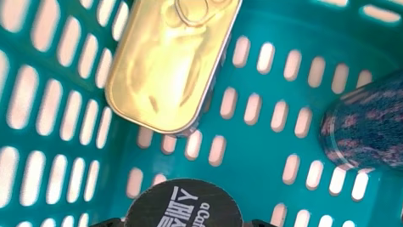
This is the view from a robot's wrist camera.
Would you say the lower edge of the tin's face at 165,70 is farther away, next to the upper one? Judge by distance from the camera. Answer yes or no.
No

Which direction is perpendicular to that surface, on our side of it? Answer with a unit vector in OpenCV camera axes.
[-0.04, -0.19, -0.98]

